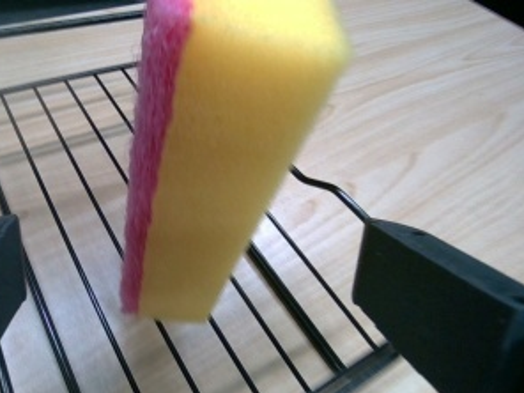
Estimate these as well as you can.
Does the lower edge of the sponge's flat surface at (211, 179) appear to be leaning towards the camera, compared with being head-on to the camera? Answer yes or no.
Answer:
No.
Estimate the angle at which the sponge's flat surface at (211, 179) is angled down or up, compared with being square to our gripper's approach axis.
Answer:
35° down.
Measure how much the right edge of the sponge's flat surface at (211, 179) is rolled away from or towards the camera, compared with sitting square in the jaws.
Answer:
7° towards.
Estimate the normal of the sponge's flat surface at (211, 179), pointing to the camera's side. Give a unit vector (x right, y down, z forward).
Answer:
[0.06, 0.76, -0.65]
